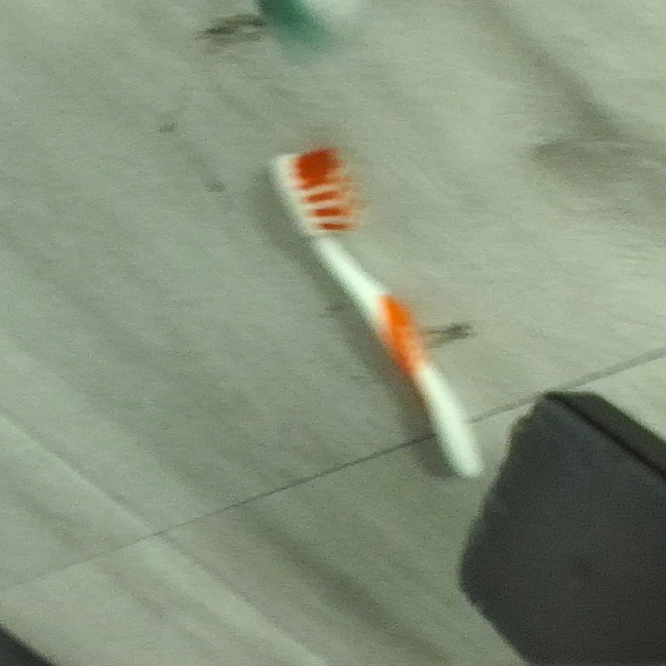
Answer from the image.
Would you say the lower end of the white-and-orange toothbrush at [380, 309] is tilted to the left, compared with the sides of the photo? No
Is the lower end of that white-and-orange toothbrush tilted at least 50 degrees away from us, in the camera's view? No
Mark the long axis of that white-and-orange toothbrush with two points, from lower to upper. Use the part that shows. [482, 472] and [284, 155]
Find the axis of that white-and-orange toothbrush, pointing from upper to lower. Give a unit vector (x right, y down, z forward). x=0.40, y=0.67, z=0.62
